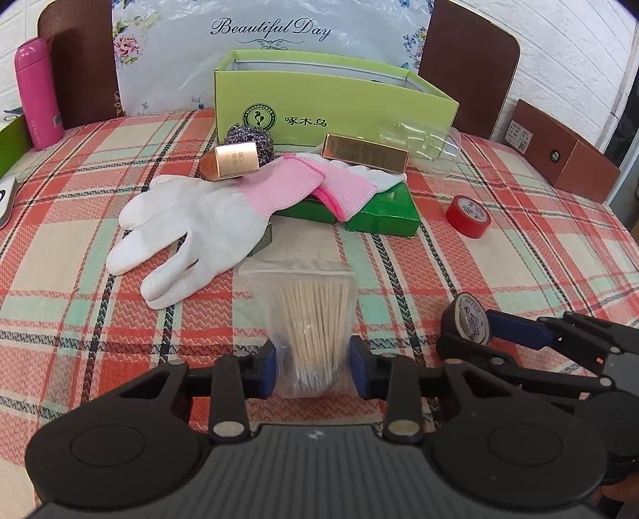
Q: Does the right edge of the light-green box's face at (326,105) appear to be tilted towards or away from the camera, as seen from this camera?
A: Away.
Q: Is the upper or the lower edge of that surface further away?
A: Lower.
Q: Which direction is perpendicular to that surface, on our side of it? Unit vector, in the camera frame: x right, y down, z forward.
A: x=0.13, y=0.77, z=-0.63
